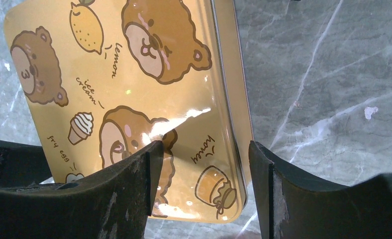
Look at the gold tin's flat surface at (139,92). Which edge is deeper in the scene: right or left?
left
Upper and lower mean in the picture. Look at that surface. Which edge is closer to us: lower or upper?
upper
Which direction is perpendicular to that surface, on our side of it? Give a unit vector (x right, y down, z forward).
x=-0.42, y=0.28, z=-0.86
